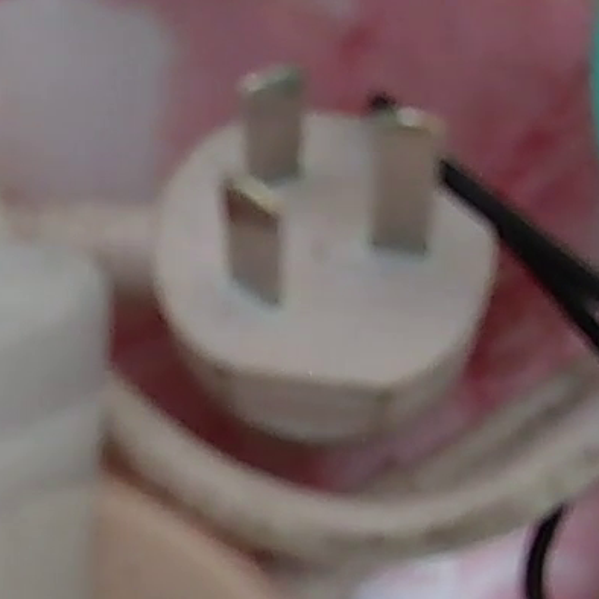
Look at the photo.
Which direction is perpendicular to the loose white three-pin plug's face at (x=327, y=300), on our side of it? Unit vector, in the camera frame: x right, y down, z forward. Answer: x=0.05, y=-0.37, z=-0.93
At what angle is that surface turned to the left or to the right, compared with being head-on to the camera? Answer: right by 5 degrees
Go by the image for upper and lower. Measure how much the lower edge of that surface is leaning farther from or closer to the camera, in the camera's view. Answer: closer by 22 degrees
